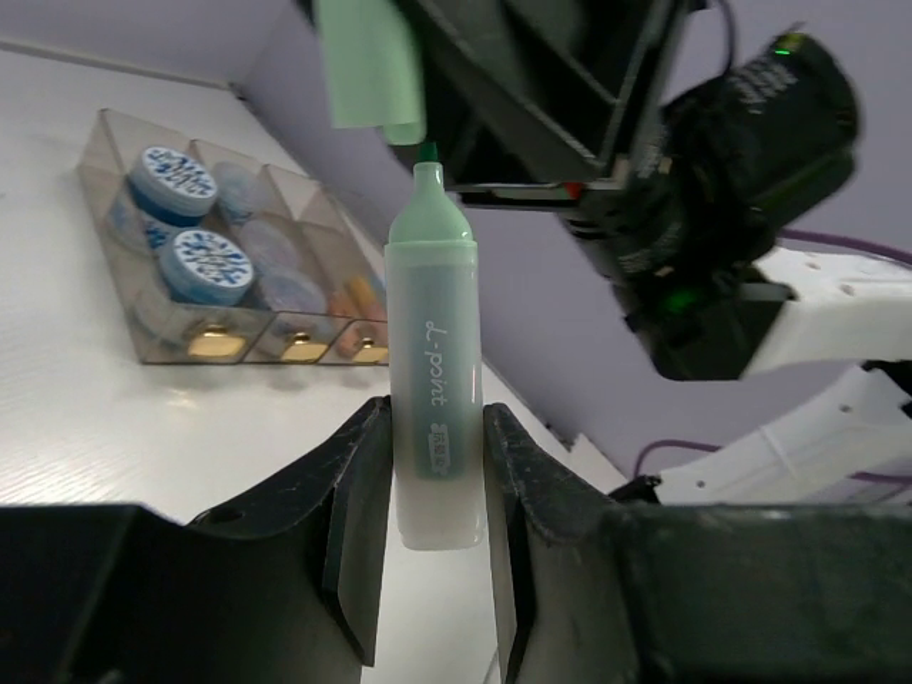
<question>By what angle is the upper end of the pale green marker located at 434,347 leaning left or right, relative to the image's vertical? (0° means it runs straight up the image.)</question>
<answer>2 degrees left.</answer>
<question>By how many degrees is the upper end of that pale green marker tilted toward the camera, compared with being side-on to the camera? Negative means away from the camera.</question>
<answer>2</answer>
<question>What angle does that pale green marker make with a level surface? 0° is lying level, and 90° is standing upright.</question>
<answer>38 degrees.</answer>
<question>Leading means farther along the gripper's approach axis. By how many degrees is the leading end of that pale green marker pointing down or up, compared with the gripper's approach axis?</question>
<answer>41 degrees up.</answer>
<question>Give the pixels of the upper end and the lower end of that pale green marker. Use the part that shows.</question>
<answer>427,144 and 441,549</answer>
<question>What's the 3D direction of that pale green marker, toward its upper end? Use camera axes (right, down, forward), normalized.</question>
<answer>x=-0.03, y=-1.00, z=-0.02</answer>
